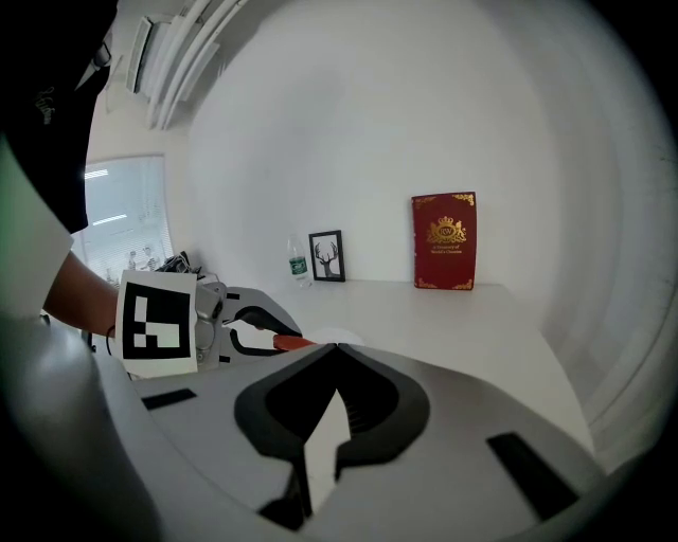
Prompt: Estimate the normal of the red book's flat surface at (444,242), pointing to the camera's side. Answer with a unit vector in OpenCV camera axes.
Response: x=-0.53, y=0.29, z=-0.80

